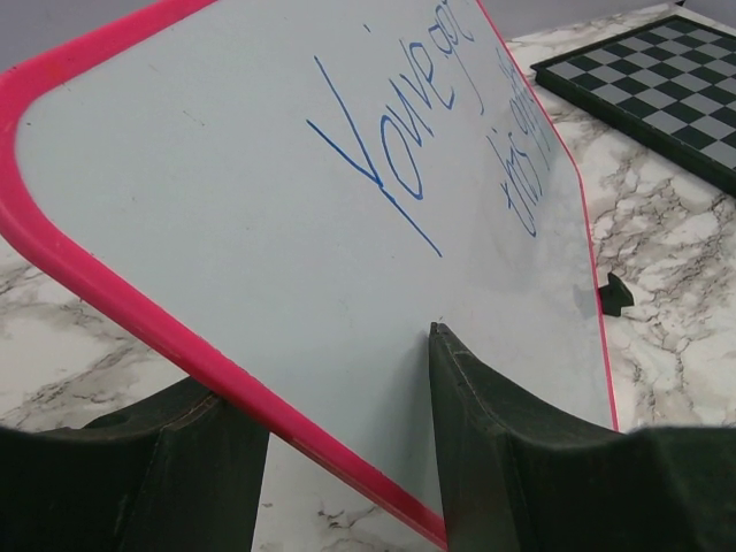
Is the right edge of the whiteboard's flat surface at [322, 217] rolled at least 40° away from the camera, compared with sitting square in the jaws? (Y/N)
Y
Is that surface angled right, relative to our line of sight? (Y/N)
Y
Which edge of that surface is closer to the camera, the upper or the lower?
Lower
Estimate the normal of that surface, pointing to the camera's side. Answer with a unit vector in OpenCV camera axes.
x=0.74, y=-0.31, z=-0.60
